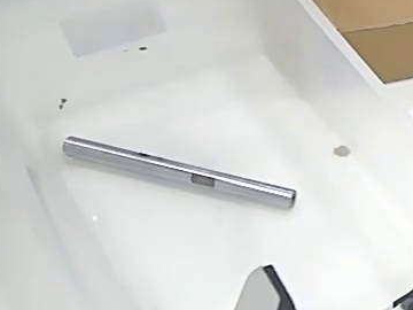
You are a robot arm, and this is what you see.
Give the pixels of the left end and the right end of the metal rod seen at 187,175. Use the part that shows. 62,146 and 295,199
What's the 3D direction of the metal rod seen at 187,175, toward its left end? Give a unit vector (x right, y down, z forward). x=-0.90, y=-0.23, z=0.37
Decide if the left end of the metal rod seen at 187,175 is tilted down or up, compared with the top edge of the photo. up
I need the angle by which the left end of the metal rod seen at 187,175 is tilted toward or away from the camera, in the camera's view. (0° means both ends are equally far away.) 23 degrees away
